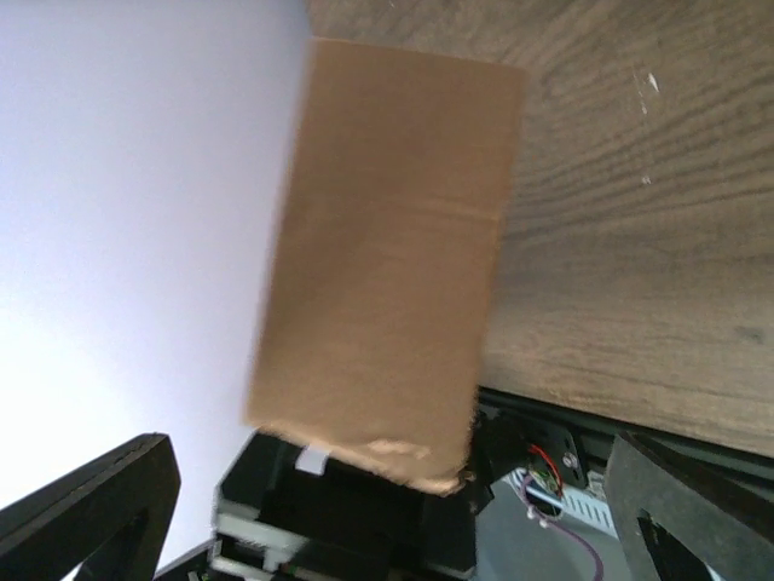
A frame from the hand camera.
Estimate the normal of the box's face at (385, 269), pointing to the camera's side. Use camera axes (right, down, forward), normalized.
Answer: x=-0.10, y=0.00, z=-1.00
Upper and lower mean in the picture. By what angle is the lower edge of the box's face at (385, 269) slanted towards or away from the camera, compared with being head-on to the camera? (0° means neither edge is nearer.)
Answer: 3° towards
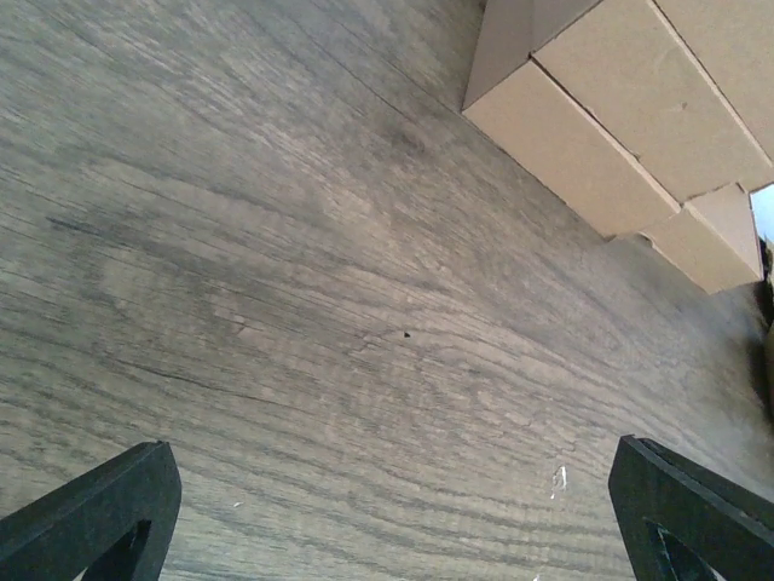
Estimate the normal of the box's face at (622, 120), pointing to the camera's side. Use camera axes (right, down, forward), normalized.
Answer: x=-0.20, y=0.87, z=-0.44
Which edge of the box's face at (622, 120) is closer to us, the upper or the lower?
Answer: upper
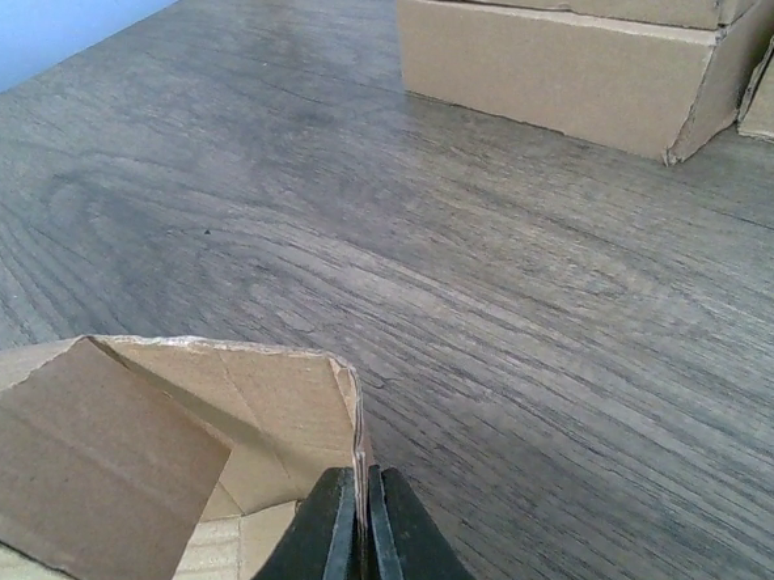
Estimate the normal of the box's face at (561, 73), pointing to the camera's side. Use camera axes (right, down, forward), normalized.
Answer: x=-0.65, y=0.62, z=-0.44
